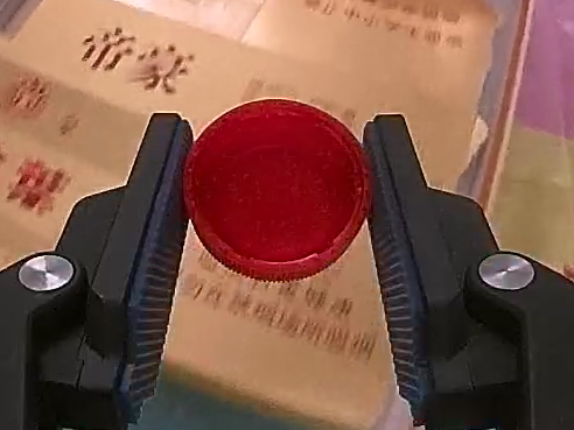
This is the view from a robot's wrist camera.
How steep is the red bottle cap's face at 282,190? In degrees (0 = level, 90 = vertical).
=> 18°
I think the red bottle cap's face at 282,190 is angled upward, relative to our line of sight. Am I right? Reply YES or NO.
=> YES
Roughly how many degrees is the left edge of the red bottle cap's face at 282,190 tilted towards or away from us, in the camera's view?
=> 0°
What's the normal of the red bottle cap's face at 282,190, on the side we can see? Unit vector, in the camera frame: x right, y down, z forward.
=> (0.01, -0.15, -0.99)
